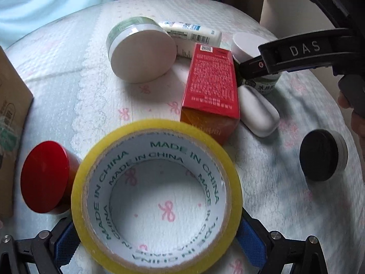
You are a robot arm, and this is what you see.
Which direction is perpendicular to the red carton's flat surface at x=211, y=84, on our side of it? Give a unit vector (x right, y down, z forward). (0.11, -0.50, -0.86)
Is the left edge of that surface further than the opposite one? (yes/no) No.
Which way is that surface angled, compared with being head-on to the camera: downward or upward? Up.
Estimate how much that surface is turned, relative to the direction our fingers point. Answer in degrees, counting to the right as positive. -2
